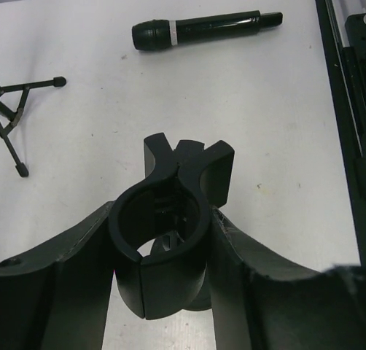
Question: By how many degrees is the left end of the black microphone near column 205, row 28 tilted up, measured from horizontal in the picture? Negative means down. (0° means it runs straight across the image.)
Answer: -8

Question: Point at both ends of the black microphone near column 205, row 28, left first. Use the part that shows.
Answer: column 133, row 39 and column 282, row 18

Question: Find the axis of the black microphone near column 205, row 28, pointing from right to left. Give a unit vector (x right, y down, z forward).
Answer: (-0.99, 0.11, 0.03)

